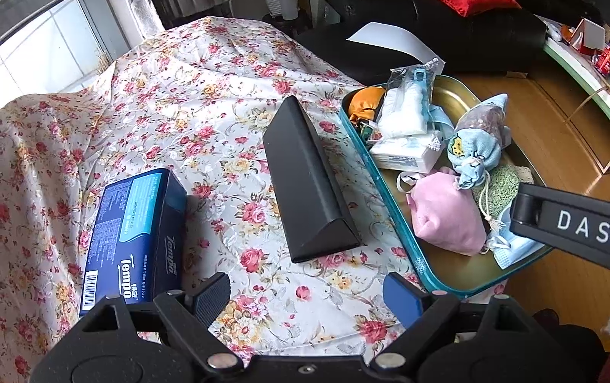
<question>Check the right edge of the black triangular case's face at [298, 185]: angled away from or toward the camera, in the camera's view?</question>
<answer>toward</answer>
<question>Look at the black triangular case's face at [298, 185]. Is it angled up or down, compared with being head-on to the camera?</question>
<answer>up</answer>
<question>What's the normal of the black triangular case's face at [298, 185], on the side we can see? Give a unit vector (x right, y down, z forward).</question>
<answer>[-0.83, -0.14, -0.55]</answer>
